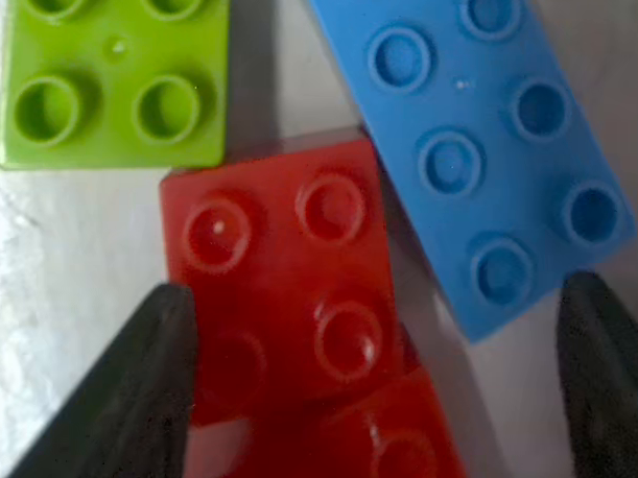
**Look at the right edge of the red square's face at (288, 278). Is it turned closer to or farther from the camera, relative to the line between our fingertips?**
Farther from the camera.

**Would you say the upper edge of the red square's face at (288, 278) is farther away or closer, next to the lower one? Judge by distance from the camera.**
Closer.

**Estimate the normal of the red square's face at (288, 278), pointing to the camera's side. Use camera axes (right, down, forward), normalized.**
[0.07, 0.20, -0.98]

